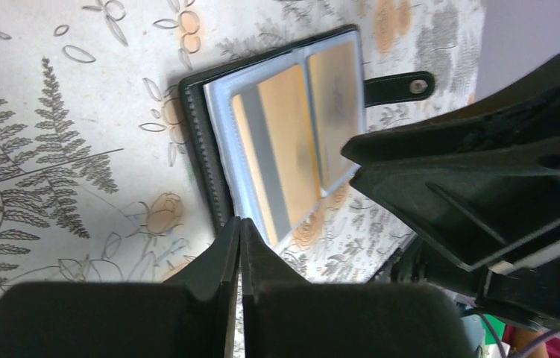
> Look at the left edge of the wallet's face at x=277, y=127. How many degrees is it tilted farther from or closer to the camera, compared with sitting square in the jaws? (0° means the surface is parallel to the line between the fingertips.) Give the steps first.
Normal (right, down, forward): [0.78, 0.13, -0.61]
Line between the fingertips: [0.99, 0.00, 0.11]
Result: closer by 45 deg
